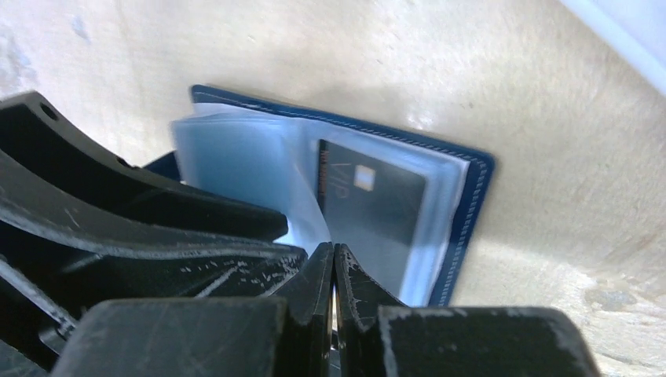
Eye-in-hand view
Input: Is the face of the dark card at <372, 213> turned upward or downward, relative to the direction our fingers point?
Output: upward
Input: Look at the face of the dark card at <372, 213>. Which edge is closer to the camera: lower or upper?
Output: the upper edge
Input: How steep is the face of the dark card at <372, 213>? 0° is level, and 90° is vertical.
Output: 4°
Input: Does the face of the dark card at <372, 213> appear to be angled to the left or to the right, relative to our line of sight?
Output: to the left
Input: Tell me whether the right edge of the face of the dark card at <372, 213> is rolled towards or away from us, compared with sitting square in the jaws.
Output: towards us
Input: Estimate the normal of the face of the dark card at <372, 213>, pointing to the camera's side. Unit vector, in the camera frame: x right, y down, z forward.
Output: x=-0.48, y=0.40, z=-0.79
